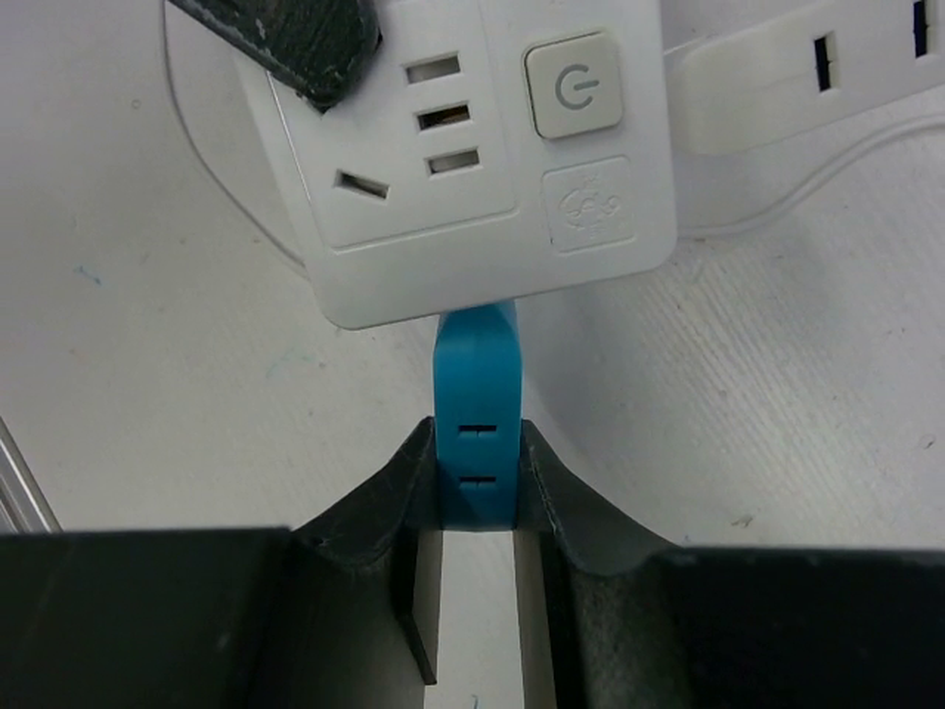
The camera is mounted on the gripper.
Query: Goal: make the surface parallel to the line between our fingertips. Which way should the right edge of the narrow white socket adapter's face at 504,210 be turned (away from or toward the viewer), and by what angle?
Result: 0°
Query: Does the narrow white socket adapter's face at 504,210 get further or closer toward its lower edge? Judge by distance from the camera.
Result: further
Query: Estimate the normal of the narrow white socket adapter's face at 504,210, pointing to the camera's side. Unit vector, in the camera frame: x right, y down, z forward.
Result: (-0.03, 0.42, -0.91)
